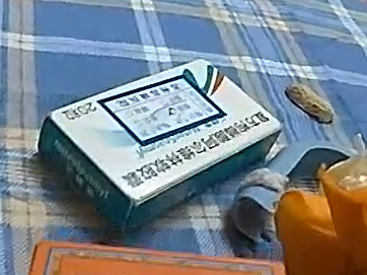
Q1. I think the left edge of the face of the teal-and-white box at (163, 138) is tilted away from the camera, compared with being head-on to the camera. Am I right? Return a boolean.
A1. False

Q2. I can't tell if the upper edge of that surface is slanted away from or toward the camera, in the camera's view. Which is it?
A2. Away.

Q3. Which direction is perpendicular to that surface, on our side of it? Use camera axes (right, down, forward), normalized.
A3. x=0.32, y=-0.71, z=-0.62

